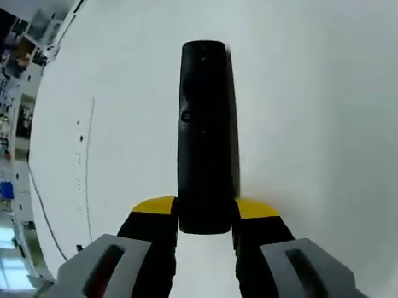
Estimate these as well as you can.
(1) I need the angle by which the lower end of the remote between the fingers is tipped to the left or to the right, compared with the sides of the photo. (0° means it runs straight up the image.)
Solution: right by 1°
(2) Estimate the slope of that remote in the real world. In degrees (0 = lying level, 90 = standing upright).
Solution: 2°
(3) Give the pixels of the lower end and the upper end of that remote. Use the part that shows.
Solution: (207,233) and (202,41)
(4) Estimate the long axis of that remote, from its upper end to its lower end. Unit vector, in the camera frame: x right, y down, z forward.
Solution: (0.02, 1.00, -0.07)
